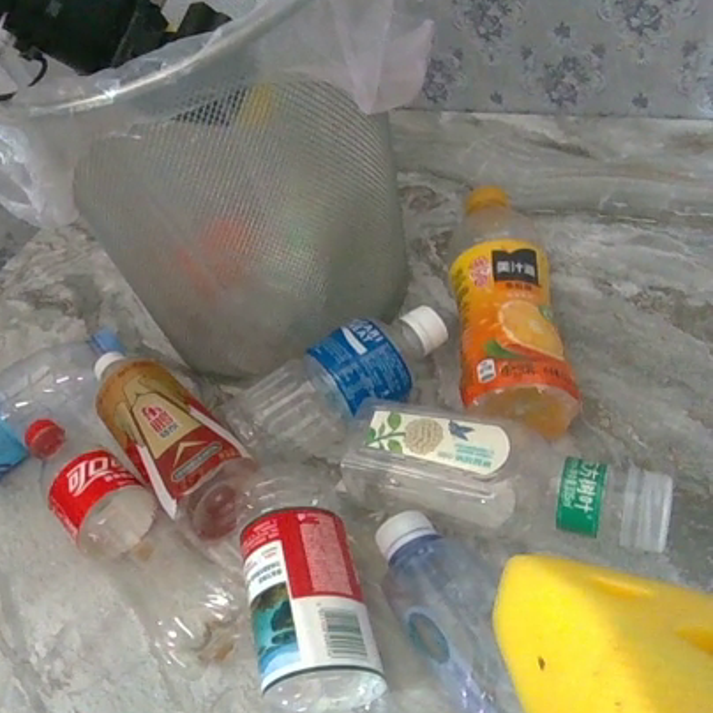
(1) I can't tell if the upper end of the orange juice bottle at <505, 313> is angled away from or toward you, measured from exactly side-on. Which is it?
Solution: Away.
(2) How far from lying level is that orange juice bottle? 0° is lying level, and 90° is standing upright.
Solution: 1°.
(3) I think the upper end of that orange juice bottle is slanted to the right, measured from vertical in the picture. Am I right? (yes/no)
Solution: No.
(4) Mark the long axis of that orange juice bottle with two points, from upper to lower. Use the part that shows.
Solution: <485, 186> and <524, 441>
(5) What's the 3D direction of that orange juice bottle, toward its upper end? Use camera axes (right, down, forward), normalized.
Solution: x=0.02, y=-0.78, z=0.62
